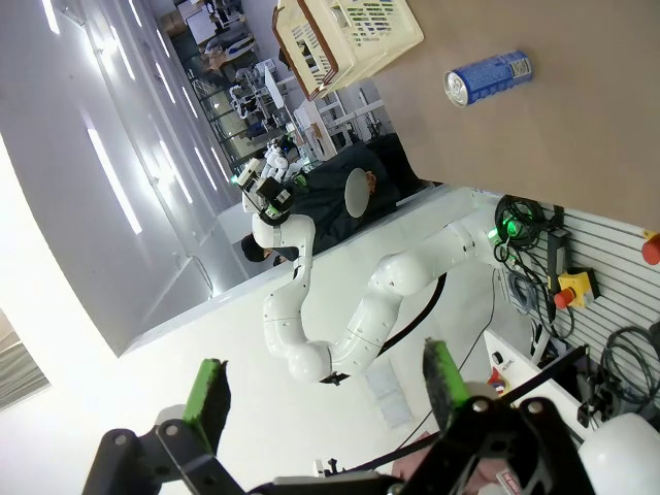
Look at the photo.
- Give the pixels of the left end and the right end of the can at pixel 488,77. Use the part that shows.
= 446,93 and 530,63
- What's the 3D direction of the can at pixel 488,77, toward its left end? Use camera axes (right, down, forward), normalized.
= (-0.89, 0.45, -0.03)
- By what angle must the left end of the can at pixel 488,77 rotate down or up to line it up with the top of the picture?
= turn it 20° up
